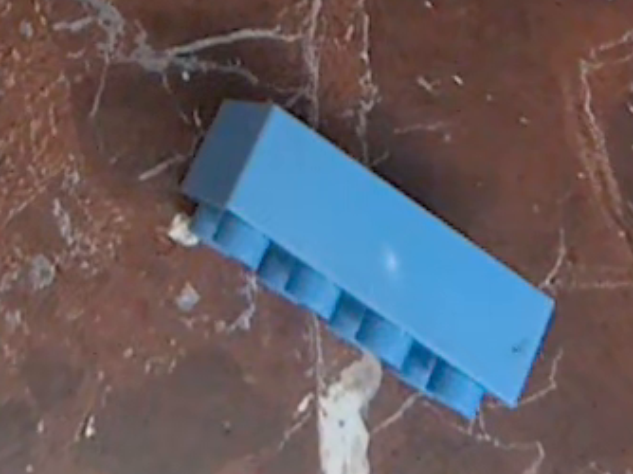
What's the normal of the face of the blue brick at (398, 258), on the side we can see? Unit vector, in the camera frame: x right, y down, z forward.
[0.36, 0.10, -0.93]
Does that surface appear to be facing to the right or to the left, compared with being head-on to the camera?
To the right
